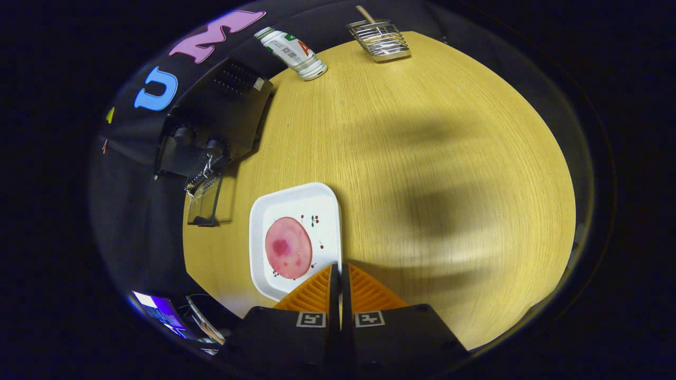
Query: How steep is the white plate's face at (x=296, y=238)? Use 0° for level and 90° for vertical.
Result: 1°
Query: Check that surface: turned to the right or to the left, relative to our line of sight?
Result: left
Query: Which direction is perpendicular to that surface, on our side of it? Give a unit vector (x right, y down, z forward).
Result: (-0.45, -0.27, -0.85)
